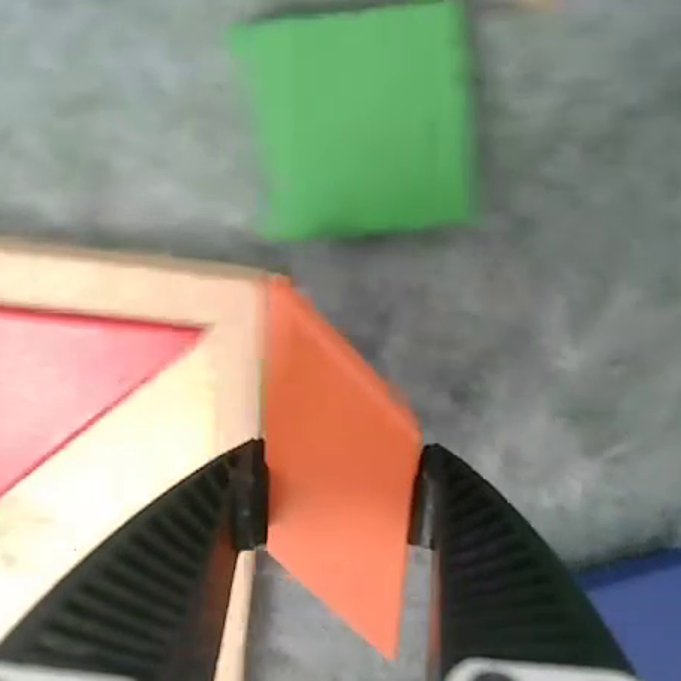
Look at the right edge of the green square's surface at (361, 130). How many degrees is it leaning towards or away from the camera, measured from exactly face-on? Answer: 1° away from the camera
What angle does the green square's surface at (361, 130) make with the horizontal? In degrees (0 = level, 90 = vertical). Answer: 3°
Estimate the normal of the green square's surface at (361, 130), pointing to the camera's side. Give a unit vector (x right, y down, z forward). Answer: [-0.01, 0.29, -0.96]
